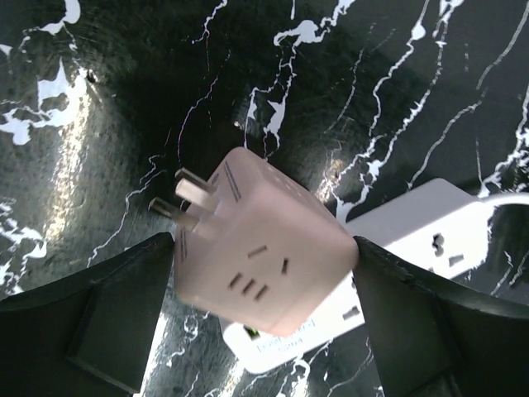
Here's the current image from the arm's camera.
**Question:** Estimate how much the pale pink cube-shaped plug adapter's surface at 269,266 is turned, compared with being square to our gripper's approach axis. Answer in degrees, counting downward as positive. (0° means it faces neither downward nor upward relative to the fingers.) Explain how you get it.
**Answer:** Normal (right, down, forward): [0.22, 0.41, -0.89]
Fingers: [0.01, -0.76, 0.66]
Result: -24

